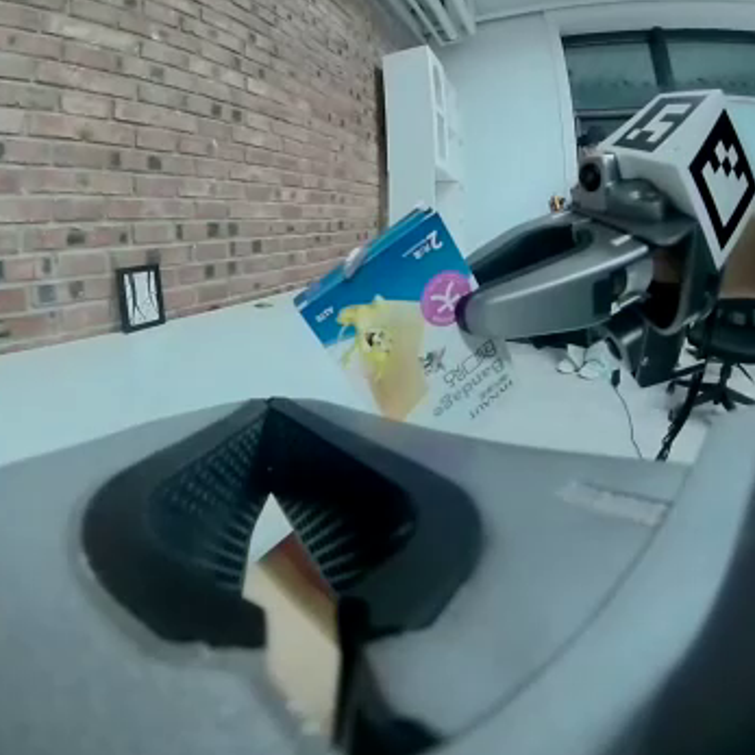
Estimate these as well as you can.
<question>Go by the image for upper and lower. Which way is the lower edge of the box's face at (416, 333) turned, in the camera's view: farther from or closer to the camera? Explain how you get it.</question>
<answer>Normal (right, down, forward): [0.33, 0.44, -0.84]
Result: Farther from the camera</answer>
